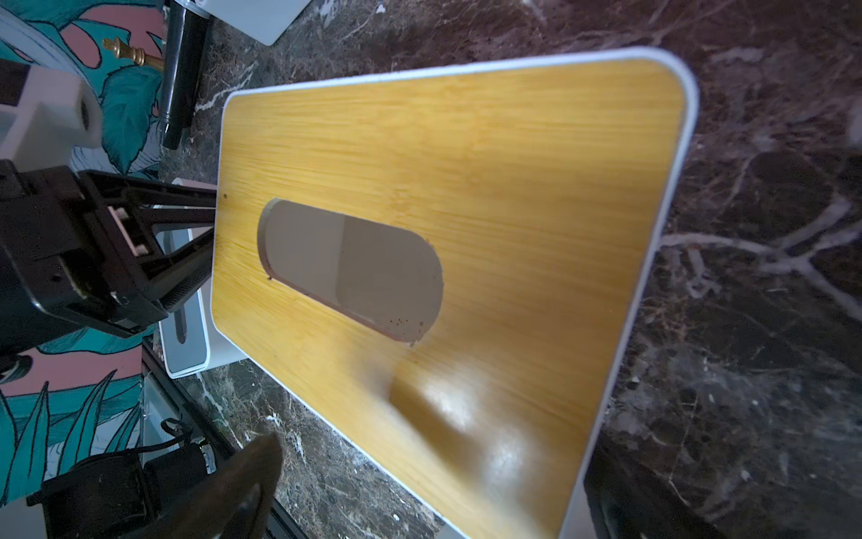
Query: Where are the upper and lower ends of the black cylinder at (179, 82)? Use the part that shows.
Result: (190, 8) and (170, 148)
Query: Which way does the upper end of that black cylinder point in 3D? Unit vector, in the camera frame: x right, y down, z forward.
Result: [0.53, -0.73, -0.42]
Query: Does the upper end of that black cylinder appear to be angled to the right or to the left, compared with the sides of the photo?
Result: Right
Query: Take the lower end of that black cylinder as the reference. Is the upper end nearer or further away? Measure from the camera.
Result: Nearer
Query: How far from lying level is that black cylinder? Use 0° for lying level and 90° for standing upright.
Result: 3°
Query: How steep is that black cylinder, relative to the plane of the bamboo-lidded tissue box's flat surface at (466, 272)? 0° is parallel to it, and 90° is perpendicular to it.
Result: 4°
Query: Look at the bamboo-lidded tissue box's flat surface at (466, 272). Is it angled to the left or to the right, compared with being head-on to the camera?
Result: Left
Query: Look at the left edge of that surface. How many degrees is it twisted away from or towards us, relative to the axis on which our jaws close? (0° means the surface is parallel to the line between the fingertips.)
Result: Away by 33°
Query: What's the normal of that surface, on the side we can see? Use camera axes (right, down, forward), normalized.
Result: [-0.53, 0.00, -0.85]
